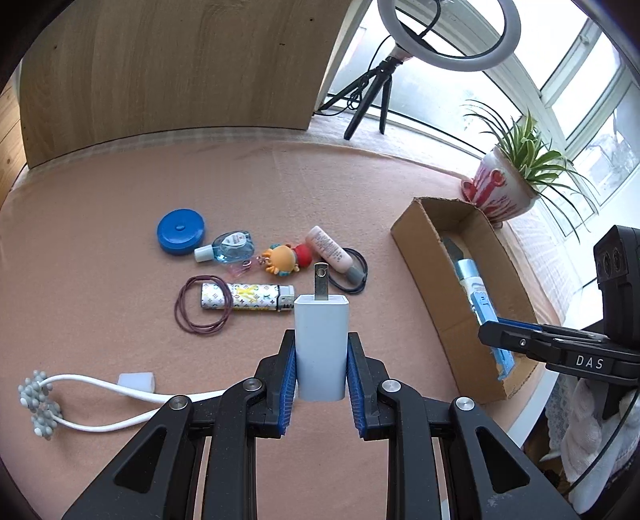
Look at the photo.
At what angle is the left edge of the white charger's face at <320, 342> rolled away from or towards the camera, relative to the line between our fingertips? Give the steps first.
Normal (right, down, forward): [-0.10, -0.15, -0.98]
Line between the fingertips: [1.00, 0.01, 0.01]
Result: Away from the camera by 6°.
